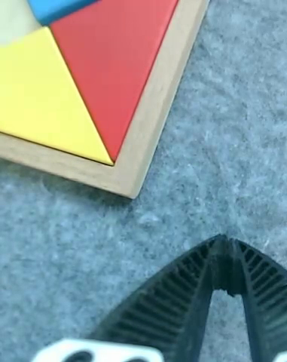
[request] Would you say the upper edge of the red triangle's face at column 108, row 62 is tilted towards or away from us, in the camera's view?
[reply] Away
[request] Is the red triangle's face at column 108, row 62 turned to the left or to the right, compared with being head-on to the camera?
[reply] Left
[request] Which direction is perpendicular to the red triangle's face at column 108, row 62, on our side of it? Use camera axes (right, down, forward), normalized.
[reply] [-0.28, -0.17, -0.94]
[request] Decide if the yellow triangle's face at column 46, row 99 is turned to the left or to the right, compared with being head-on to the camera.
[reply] Left
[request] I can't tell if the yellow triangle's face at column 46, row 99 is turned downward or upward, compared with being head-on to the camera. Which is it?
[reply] Up
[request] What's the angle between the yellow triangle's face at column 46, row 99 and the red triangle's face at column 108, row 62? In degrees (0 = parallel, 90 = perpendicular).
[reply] 1°
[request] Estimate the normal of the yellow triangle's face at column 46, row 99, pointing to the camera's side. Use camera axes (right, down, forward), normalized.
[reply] [-0.30, -0.17, -0.94]
